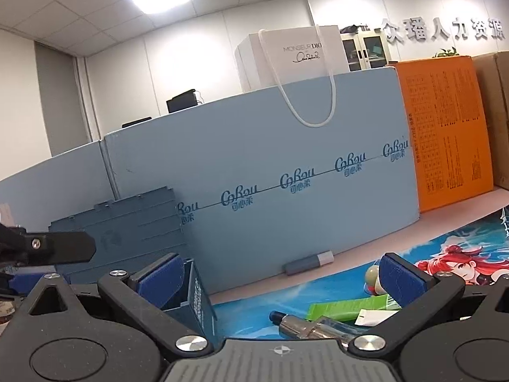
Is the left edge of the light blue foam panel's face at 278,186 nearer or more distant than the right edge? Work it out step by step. Normal (right, down, forward): [0.13, 0.17, -0.98]
Result: Nearer.
